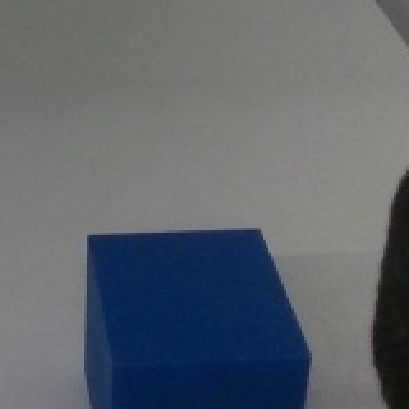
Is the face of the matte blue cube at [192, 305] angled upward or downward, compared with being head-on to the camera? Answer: up
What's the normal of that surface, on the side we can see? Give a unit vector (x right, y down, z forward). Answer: x=0.08, y=-0.80, z=-0.59
